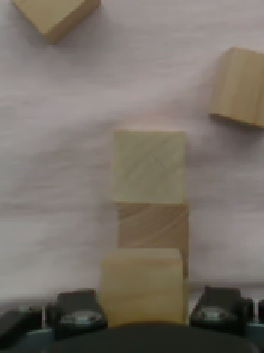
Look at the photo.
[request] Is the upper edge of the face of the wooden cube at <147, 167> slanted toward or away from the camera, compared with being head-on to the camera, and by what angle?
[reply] toward by 3°
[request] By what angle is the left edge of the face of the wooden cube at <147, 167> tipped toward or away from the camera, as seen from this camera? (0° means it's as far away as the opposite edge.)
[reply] 0°
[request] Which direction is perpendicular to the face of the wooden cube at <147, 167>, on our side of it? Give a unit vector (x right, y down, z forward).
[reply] (-0.03, 0.07, -1.00)
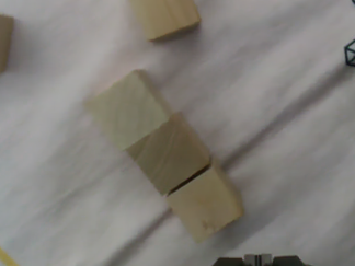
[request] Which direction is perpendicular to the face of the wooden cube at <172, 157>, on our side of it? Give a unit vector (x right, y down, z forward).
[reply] (-0.05, 0.16, -0.99)
